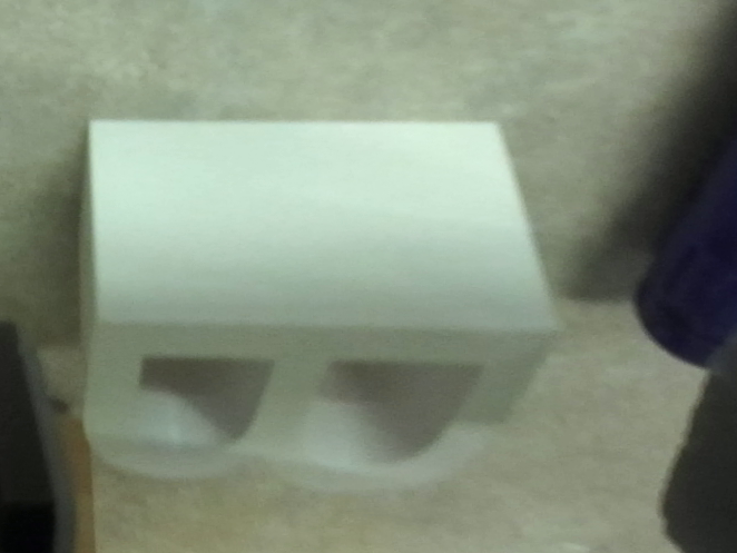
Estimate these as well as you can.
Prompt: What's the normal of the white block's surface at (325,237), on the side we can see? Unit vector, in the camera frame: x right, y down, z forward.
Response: x=0.25, y=-0.61, z=-0.75

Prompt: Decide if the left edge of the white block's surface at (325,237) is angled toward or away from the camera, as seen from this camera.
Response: Toward the camera.

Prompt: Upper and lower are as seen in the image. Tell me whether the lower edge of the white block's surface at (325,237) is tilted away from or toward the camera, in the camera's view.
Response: Toward the camera.

